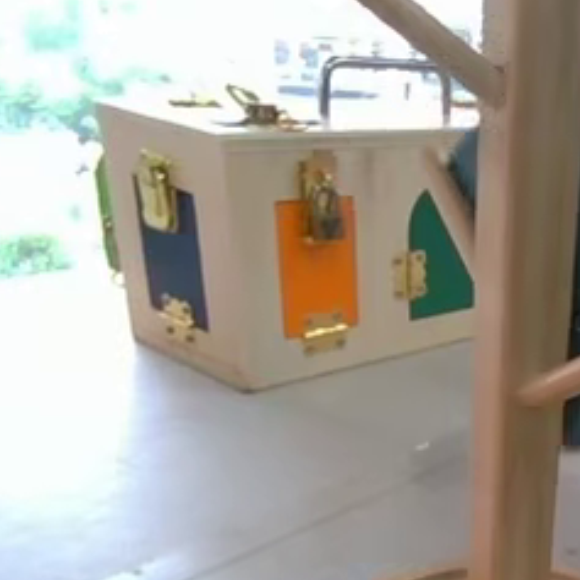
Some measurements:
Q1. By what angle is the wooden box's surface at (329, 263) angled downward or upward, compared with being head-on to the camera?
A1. Down by 16°.

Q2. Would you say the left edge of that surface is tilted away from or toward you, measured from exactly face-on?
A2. Toward.

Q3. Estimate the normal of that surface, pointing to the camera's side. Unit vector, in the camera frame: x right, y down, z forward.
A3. (0.54, 0.24, -0.81)

